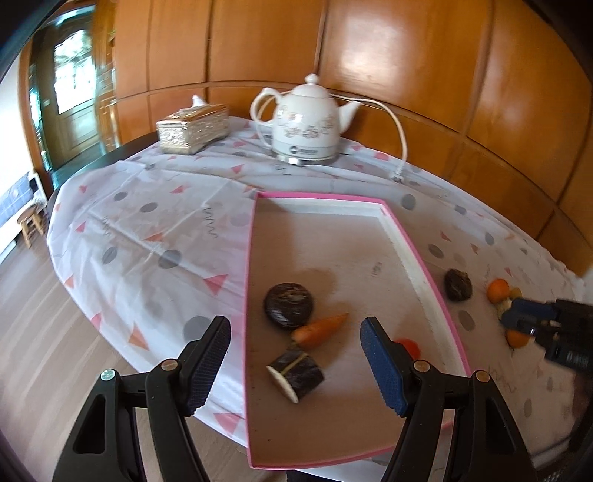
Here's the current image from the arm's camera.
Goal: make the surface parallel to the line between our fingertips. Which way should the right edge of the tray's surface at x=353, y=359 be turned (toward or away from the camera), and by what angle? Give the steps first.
Normal (right, down, forward): [0.11, -0.74, -0.67]
Line between the fingertips: [1.00, 0.01, 0.02]
Result: turn it 5 deg toward the camera
